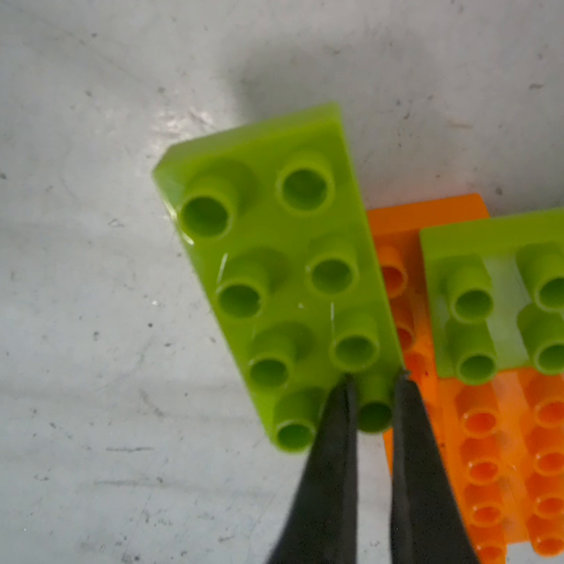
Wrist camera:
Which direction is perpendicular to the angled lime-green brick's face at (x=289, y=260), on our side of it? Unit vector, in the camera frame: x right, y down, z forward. x=-0.06, y=0.58, z=-0.81
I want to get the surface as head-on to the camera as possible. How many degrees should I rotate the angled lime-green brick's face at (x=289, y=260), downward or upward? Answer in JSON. {"turn": "up", "degrees": 33}
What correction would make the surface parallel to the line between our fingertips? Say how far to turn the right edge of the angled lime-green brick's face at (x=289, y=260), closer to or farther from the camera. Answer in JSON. {"turn": "closer", "degrees": 7}
